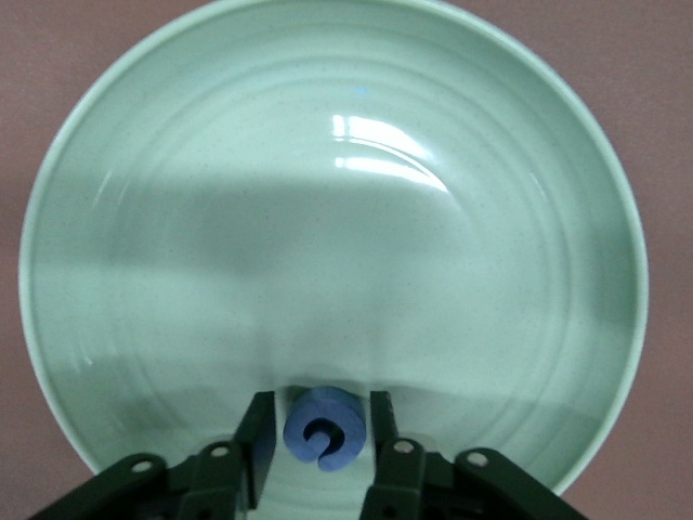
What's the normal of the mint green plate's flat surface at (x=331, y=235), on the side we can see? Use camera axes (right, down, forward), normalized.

(-0.03, 0.20, -0.98)

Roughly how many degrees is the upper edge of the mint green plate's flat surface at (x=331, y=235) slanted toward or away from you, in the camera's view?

8 deg toward me.

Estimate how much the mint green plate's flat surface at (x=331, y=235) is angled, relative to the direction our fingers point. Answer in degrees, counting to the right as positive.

-2

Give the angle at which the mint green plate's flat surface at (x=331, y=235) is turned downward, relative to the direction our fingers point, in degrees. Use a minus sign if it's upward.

5

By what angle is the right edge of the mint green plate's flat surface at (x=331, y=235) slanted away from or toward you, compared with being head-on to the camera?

4 deg toward me.

